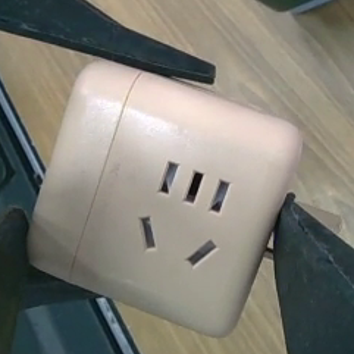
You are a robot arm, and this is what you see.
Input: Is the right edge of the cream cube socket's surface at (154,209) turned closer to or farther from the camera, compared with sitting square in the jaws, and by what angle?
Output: Closer by 8°
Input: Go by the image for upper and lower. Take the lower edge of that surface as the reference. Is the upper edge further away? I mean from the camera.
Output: Nope
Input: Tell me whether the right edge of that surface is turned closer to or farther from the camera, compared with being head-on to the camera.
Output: Closer
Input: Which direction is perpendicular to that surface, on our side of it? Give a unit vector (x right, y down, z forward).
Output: (-0.14, 0.10, -0.99)
